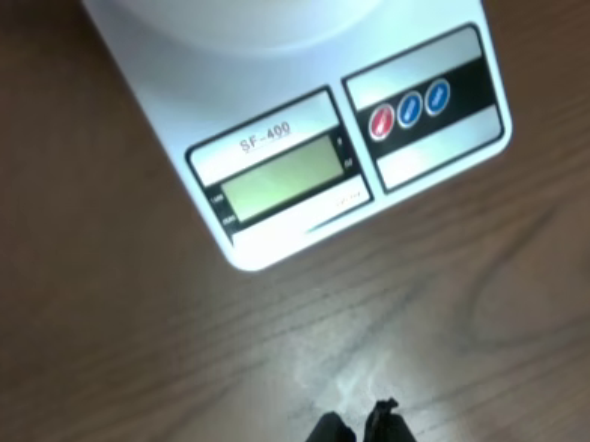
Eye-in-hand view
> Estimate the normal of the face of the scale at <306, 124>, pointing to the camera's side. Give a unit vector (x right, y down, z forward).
x=0.15, y=0.22, z=-0.96
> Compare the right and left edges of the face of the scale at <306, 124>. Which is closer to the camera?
left
